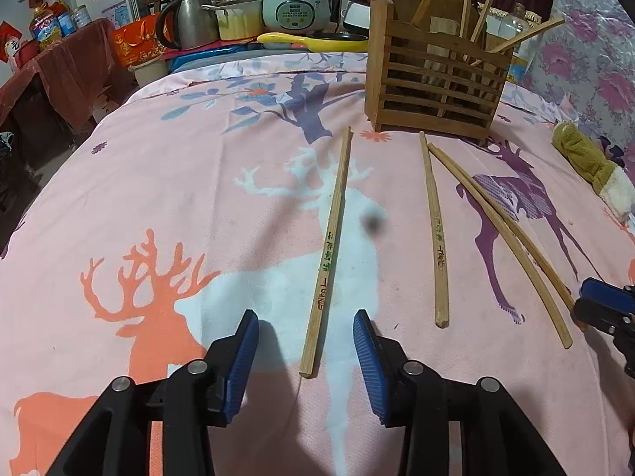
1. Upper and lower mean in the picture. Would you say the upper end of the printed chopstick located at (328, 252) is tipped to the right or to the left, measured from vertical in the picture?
right
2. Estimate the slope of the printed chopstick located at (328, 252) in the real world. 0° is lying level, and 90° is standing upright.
0°
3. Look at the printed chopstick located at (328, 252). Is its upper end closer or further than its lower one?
further
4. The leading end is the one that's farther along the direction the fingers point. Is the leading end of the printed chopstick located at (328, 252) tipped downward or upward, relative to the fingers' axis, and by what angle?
up by 38°
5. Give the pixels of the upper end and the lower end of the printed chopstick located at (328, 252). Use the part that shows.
(349, 126) and (304, 377)
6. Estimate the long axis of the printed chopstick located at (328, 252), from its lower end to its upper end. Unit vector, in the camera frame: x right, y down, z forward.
(0.17, -0.76, 0.63)
